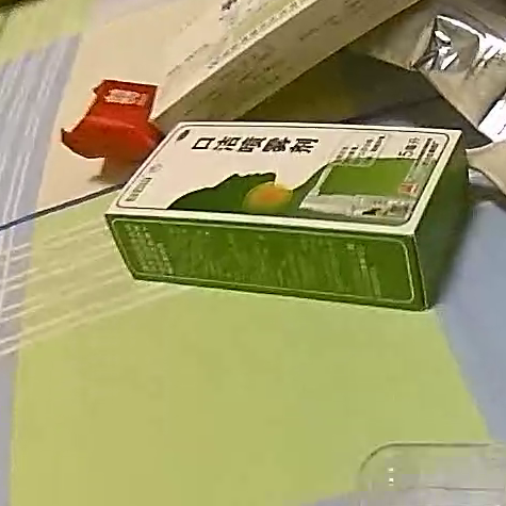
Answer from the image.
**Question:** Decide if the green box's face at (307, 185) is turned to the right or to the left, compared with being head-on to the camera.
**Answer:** left

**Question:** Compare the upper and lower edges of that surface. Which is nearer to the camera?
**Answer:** lower

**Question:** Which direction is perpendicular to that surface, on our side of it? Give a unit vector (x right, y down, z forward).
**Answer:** (-0.27, -0.73, -0.62)

